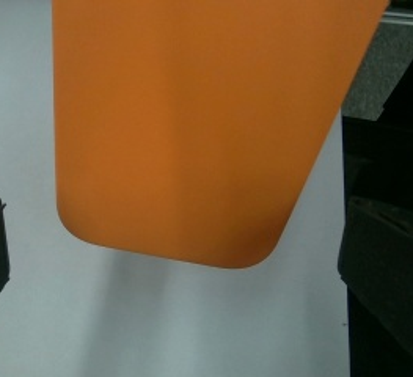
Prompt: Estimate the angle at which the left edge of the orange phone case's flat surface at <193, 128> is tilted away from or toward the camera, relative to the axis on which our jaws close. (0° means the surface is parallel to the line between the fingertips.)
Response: away from the camera by 7 degrees

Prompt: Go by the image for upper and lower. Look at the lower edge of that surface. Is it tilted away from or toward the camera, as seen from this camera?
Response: away from the camera

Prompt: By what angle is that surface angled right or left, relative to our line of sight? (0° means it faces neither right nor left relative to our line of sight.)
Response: right by 1 degree

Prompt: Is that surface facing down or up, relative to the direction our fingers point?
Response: down

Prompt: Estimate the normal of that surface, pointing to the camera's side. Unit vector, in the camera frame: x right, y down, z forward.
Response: [0.04, 0.55, -0.83]

